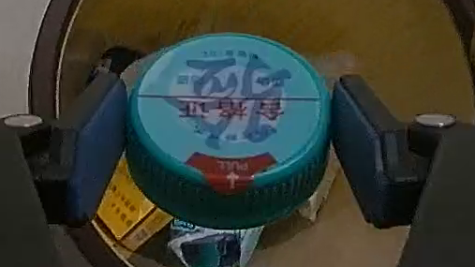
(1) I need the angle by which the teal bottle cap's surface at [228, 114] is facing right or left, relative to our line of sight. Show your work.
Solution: Normal (right, down, forward): [-0.02, -0.66, -0.75]
Result: 2 degrees left
